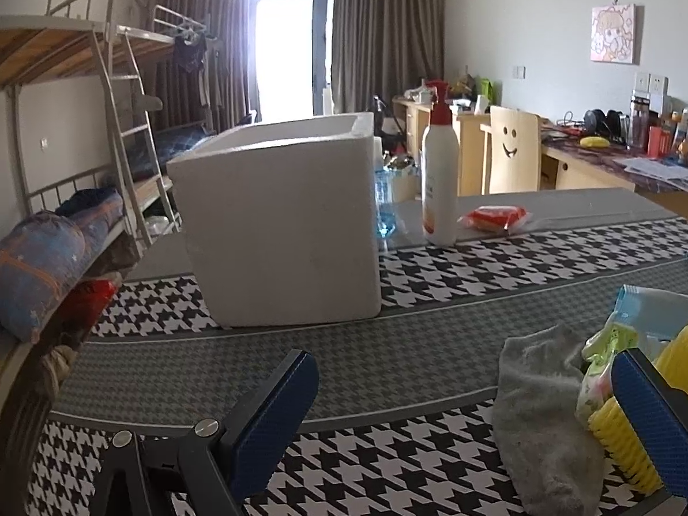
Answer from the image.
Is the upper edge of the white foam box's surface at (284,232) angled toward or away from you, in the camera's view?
toward
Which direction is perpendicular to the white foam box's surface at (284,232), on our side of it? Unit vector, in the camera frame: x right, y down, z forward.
[-0.05, 0.49, -0.87]
